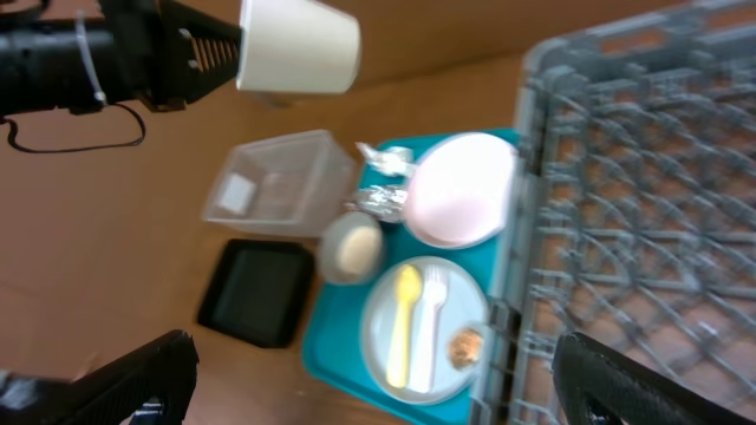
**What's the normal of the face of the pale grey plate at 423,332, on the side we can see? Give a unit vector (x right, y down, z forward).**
(-0.56, -0.41, -0.72)

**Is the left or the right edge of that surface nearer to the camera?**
Right.

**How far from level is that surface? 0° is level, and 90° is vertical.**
2 deg.

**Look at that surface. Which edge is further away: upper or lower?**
Upper.

